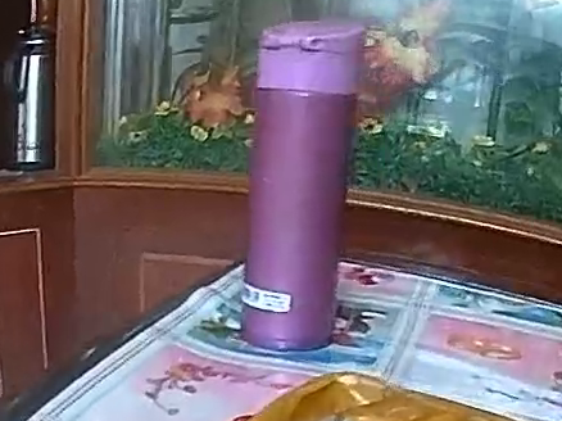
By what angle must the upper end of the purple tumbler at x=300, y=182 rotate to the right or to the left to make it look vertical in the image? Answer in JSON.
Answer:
{"turn": "left", "degrees": 4}
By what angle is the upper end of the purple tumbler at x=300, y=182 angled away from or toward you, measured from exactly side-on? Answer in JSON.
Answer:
{"direction": "toward", "degrees": 7}
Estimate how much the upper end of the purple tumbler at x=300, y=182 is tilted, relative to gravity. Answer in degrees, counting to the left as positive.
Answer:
1
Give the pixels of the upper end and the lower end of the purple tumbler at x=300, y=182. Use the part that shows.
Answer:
x=312, y=18 and x=287, y=350
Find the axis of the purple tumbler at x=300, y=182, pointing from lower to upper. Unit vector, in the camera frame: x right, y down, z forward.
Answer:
[0.06, -0.99, -0.15]
